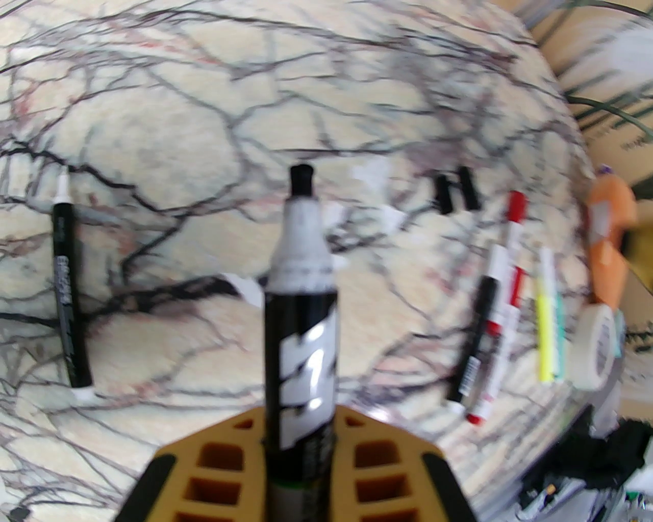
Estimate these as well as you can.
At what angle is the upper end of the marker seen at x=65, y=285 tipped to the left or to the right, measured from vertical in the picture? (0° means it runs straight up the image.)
to the left by 5°
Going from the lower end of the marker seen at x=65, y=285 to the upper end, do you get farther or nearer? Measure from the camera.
farther
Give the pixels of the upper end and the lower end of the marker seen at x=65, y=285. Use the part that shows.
x=65, y=167 and x=86, y=400
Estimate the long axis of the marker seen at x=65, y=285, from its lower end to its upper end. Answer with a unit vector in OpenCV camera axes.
[-0.19, -0.98, 0.10]
